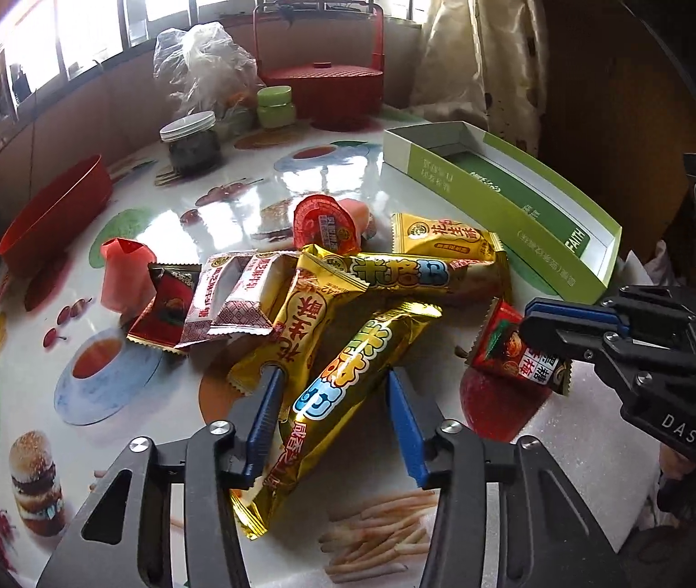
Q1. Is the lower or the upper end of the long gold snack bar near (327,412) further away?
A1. The upper end

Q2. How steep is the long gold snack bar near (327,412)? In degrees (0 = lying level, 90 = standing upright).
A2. 1 degree

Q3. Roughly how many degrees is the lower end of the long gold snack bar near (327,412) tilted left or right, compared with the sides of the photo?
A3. Left by 37 degrees

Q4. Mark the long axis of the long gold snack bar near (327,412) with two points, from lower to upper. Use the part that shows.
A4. (234,526) and (412,289)

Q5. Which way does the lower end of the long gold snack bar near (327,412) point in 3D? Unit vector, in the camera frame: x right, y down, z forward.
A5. x=-0.55, y=0.66, z=-0.51

